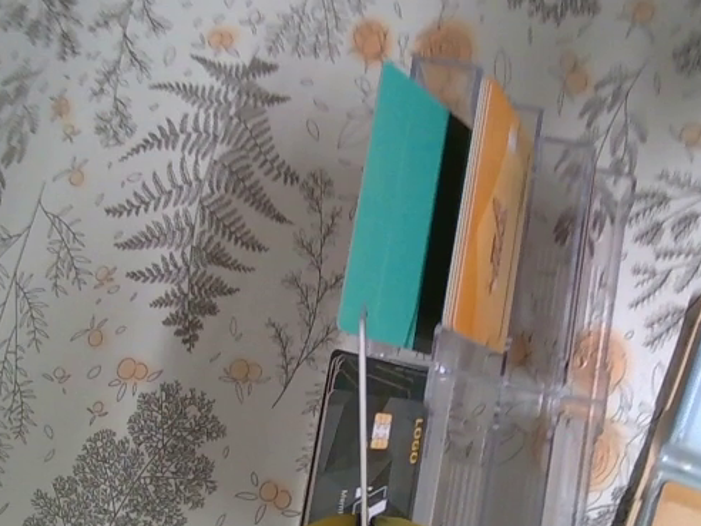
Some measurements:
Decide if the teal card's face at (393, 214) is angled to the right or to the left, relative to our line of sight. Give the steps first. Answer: Normal (right, down, forward): x=0.69, y=-0.04, z=-0.72
Result: Right.
